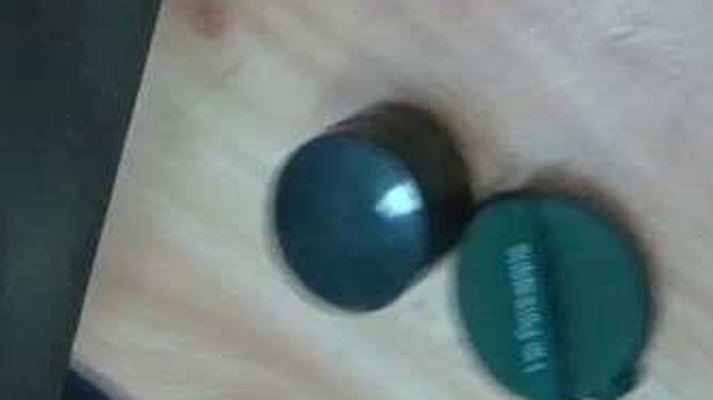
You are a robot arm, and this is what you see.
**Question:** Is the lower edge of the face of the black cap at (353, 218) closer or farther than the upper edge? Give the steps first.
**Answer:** Normal (right, down, forward): (-0.46, 0.27, -0.84)
Result: farther

